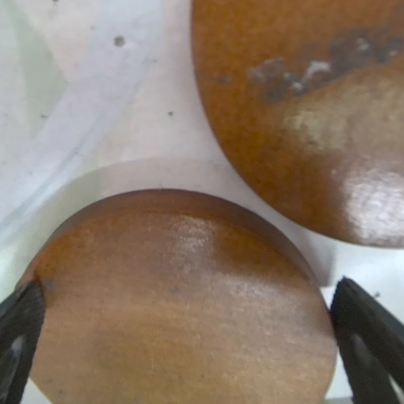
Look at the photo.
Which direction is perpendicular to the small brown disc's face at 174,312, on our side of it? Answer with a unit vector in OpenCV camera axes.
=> (-0.04, 0.49, -0.87)
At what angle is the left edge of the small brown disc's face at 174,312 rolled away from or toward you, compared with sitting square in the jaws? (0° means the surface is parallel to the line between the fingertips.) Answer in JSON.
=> {"direction": "away", "degrees": 4}
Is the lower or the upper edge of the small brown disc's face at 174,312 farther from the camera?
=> The lower edge
